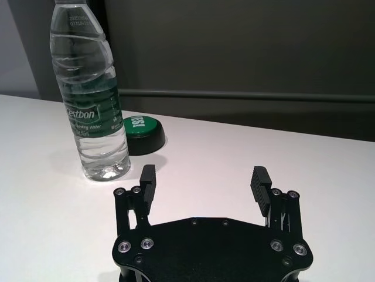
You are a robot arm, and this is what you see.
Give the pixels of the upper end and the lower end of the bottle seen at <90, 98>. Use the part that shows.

<68, 0> and <108, 180>

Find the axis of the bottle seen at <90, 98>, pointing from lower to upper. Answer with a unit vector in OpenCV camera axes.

(-0.02, -0.88, -0.47)

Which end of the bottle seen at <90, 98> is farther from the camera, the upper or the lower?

The lower end

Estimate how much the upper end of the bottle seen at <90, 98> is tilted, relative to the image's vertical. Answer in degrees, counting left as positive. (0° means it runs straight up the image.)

13

